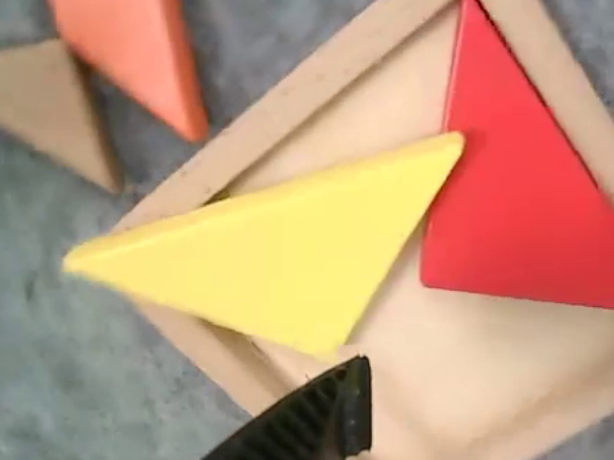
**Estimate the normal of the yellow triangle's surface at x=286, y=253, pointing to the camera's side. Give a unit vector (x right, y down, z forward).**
x=-0.10, y=0.38, z=-0.92

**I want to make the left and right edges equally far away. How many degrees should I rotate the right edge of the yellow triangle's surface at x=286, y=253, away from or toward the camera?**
turn it away from the camera by 8 deg

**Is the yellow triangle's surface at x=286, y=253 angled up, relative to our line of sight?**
no

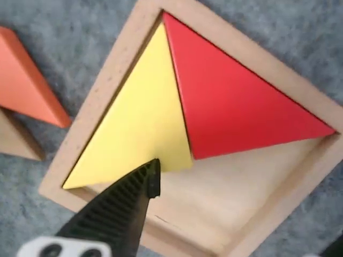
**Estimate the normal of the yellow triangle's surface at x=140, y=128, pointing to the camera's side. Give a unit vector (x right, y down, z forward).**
x=-0.05, y=0.35, z=-0.94

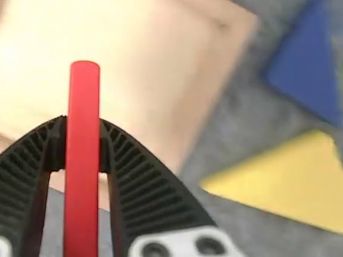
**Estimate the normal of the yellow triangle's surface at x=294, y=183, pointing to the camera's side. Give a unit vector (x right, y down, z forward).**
x=0.17, y=0.36, z=-0.92

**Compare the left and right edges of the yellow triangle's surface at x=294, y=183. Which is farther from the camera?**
right

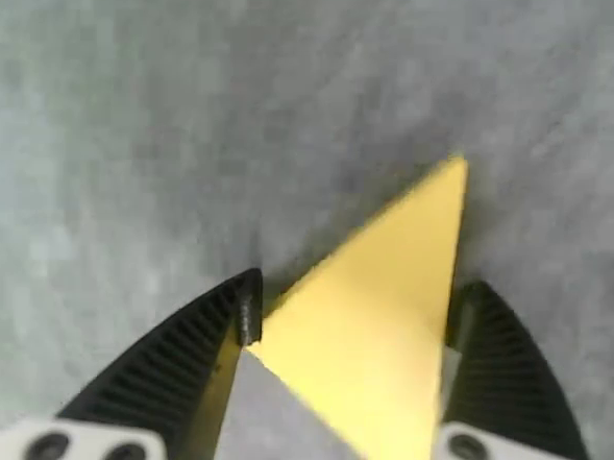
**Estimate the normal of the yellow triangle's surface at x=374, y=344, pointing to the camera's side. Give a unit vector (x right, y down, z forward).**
x=-0.05, y=0.52, z=-0.86

